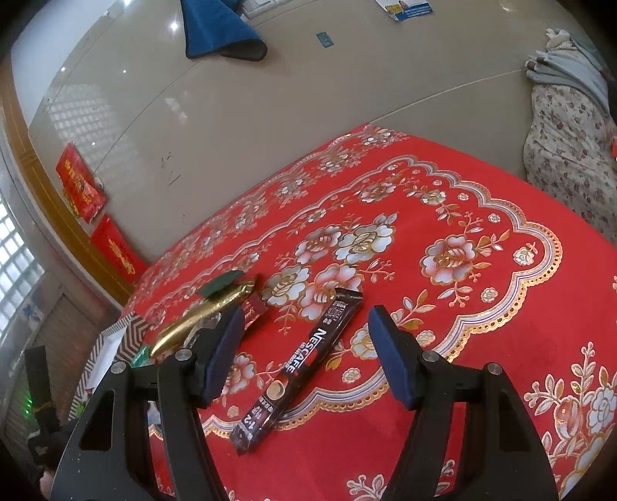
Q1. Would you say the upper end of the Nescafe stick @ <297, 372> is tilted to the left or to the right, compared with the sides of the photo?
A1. Right.

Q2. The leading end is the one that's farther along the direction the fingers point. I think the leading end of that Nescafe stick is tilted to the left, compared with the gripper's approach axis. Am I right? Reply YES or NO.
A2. NO

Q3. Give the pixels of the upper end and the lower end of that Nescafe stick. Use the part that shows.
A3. <354, 288> and <233, 449>

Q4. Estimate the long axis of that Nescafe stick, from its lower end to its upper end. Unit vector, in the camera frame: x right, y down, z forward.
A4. (0.57, -0.71, 0.41)

